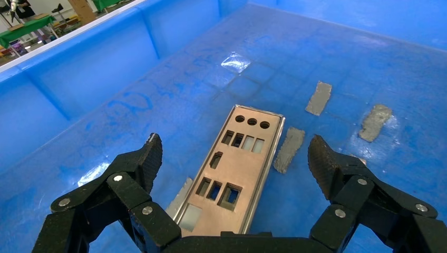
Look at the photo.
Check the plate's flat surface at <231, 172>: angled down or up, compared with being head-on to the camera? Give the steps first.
Normal (right, down, forward): x=-0.13, y=-0.62, z=-0.77
Result: up
